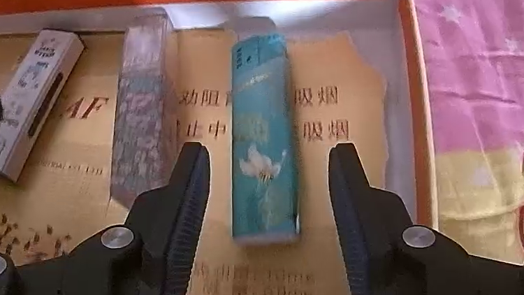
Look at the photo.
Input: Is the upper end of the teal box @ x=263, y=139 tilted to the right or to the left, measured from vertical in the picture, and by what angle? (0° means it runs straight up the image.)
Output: 5 deg left.
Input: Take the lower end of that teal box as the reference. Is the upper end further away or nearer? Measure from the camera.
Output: Further away.
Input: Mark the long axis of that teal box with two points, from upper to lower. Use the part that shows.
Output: x=254, y=33 and x=273, y=244
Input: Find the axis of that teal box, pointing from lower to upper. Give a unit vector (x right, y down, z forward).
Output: x=-0.08, y=-0.91, z=0.41
